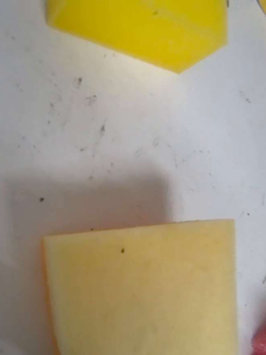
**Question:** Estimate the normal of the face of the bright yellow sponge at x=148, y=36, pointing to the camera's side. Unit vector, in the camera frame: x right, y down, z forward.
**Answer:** x=0.06, y=0.98, z=-0.20

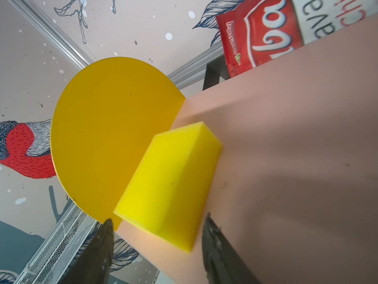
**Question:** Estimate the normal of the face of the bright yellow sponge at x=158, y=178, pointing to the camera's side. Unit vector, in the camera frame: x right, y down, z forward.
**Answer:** x=-0.61, y=-0.59, z=-0.53

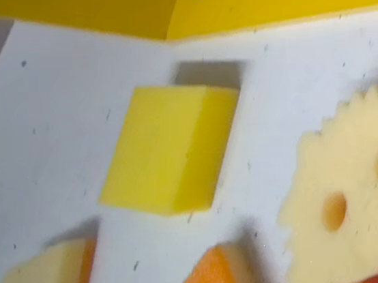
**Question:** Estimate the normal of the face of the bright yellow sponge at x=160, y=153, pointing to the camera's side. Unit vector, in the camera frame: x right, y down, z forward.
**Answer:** x=-0.85, y=-0.10, z=-0.52

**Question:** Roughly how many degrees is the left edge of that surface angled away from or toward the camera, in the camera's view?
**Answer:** Away by 60°.

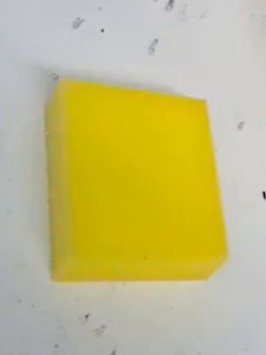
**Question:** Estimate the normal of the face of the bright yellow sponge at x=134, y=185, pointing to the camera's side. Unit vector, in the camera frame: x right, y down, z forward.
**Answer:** x=0.32, y=-0.47, z=-0.82

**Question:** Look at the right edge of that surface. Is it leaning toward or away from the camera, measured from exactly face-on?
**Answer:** Away.

